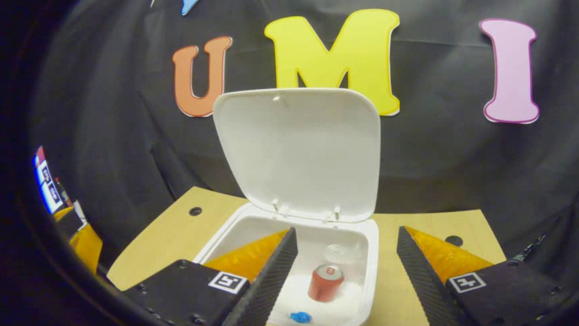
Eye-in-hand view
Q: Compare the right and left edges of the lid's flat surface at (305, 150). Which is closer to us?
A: the right edge
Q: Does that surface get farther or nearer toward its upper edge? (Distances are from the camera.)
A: nearer
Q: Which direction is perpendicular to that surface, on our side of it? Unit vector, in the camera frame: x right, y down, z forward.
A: (-0.31, 0.61, -0.73)
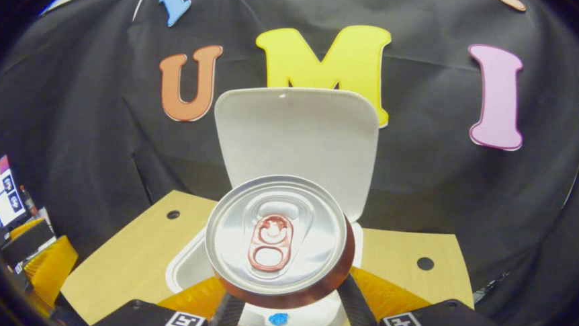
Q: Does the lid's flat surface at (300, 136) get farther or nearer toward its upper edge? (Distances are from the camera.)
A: nearer
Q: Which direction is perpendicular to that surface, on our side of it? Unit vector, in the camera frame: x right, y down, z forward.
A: (-0.25, 0.50, -0.83)
